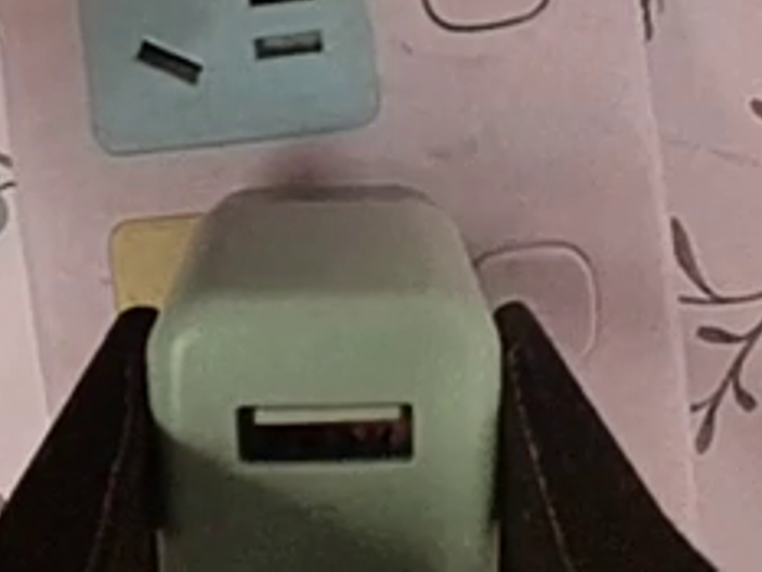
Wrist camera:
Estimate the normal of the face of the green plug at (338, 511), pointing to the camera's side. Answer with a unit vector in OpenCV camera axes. (0.05, 0.27, -0.96)
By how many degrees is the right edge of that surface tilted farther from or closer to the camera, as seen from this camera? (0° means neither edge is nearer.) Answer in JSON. {"direction": "farther", "degrees": 1}
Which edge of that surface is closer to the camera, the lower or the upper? the upper edge
